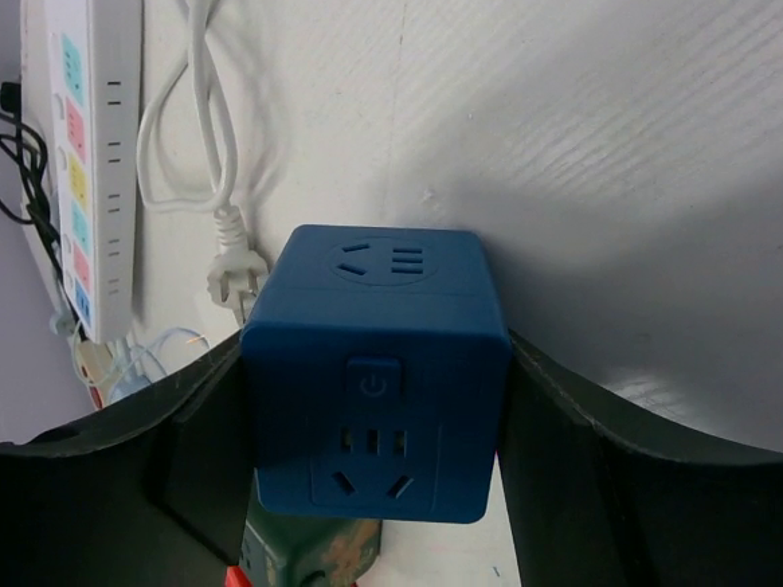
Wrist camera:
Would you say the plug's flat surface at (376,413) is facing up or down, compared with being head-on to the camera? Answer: down
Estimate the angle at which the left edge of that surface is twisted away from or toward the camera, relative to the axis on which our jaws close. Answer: 4° away
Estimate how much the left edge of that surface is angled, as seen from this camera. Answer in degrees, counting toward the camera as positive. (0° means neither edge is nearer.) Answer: -5
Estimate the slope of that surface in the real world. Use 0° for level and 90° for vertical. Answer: 43°
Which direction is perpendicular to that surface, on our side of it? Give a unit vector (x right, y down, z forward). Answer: x=-0.05, y=0.42, z=-0.91
